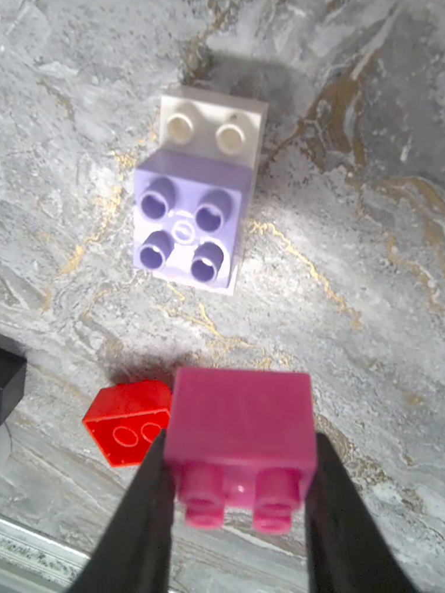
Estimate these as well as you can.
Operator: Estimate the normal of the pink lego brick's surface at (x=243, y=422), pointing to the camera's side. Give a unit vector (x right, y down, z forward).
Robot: (-0.03, -0.56, -0.83)
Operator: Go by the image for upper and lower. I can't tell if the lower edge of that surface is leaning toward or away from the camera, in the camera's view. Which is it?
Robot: Toward the camera.
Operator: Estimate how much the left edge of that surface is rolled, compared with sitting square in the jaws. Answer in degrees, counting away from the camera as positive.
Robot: -1
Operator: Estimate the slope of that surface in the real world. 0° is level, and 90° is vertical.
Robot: 69°.
